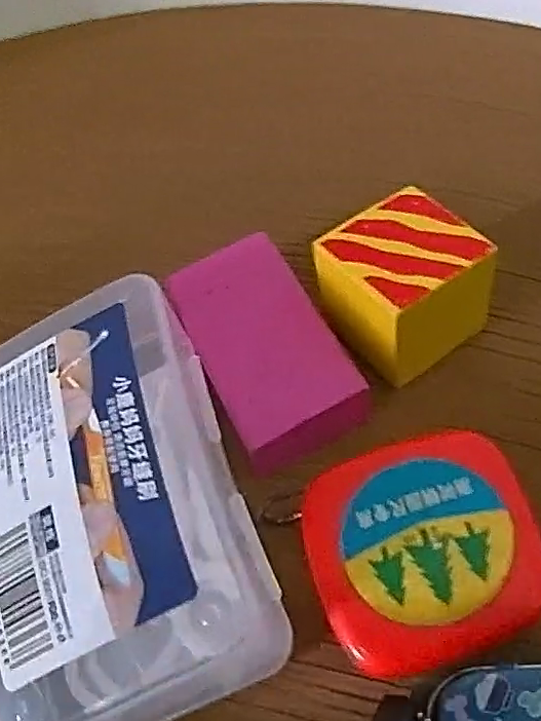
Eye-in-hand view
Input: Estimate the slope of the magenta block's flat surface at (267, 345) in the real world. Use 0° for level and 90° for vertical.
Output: 2°
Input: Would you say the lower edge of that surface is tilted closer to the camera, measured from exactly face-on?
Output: Yes
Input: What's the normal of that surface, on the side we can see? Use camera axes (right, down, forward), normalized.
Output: [-0.17, -0.53, -0.83]
